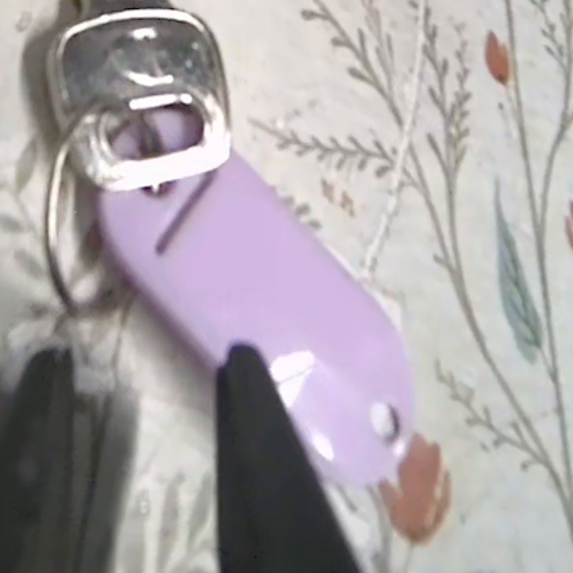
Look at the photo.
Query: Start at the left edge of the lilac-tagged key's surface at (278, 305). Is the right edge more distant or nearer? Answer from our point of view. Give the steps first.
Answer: Normal (right, down, forward): [0.52, -0.13, -0.84]
Result: more distant
